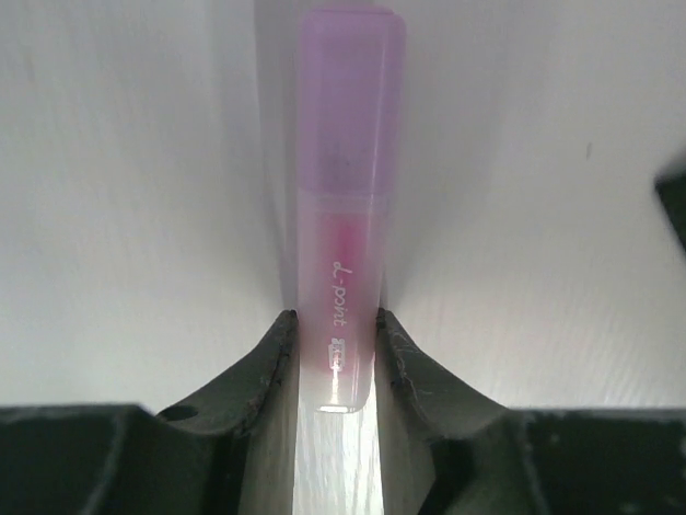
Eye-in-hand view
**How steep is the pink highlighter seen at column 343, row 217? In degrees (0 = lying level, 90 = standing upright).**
2°.

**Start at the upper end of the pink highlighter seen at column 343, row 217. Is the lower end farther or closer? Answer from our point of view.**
Farther.

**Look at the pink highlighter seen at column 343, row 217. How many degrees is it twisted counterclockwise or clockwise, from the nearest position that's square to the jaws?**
2° clockwise.

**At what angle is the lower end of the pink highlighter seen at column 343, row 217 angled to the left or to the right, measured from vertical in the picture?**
2° to the left.

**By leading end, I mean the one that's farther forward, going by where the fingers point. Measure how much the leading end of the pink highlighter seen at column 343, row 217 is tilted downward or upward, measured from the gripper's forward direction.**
66° upward.

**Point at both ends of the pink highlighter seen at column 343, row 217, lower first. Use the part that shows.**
column 338, row 412 and column 349, row 6

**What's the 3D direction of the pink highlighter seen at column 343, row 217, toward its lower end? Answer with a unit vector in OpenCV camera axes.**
x=-0.03, y=0.90, z=0.44

